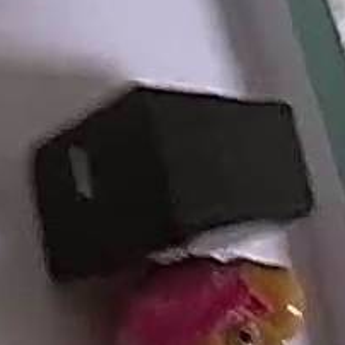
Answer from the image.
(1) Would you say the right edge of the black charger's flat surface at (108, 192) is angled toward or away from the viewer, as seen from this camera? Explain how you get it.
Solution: Normal (right, down, forward): (-0.70, 0.05, -0.71)
Result: toward
